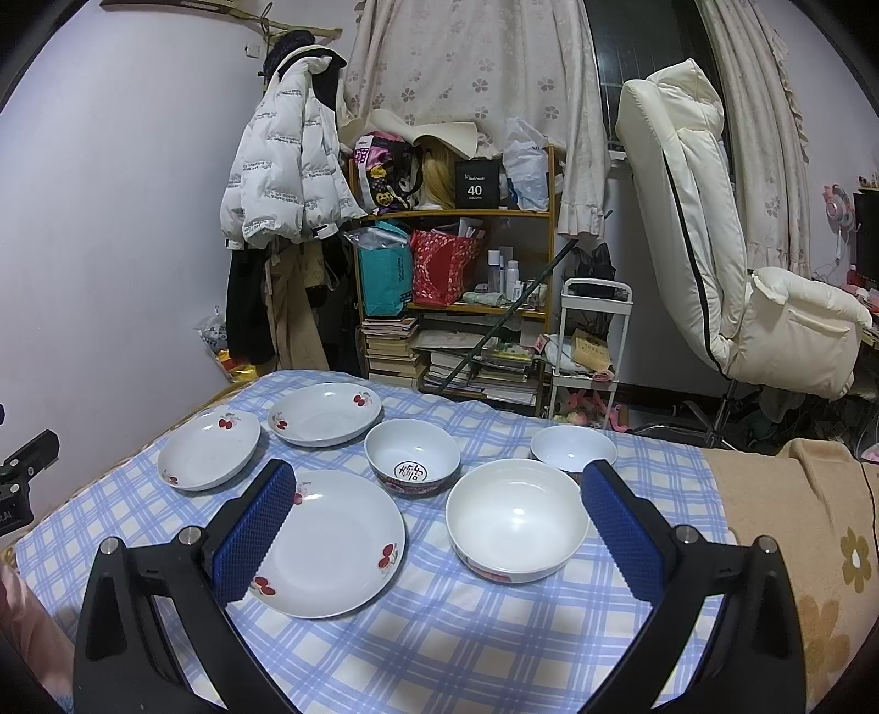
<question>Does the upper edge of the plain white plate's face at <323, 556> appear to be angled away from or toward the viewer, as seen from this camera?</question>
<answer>Away.</answer>
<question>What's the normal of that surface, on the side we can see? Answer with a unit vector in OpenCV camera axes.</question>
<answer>[0.03, -0.91, -0.40]</answer>
